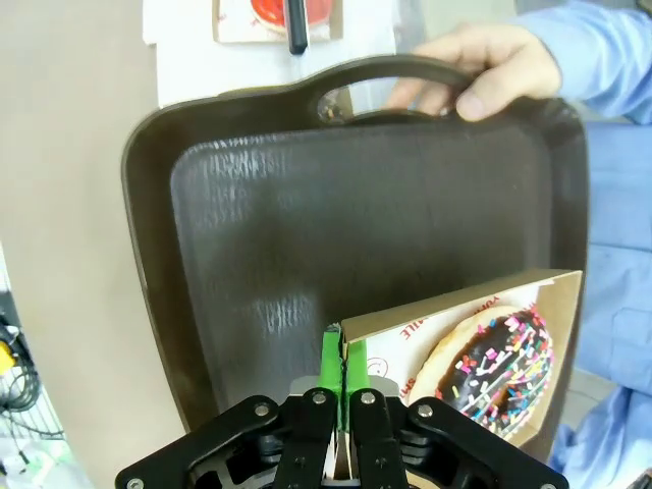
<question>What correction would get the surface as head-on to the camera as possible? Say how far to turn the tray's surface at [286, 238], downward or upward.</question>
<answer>Turn it upward by 6 degrees</answer>
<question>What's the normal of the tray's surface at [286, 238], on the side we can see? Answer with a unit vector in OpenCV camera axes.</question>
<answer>[0.21, 0.11, -0.97]</answer>
